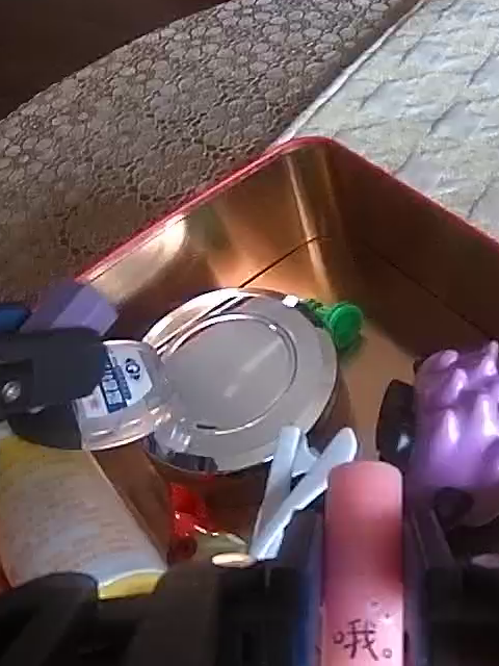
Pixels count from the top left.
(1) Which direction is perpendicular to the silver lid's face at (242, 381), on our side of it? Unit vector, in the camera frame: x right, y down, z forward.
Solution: (-0.23, -0.61, -0.76)
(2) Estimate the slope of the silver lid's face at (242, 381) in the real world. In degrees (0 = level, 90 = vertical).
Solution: 1°.
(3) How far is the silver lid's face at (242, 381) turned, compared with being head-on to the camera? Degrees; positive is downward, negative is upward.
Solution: -35
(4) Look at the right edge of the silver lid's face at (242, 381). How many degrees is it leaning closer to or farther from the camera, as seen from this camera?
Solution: 17° closer.
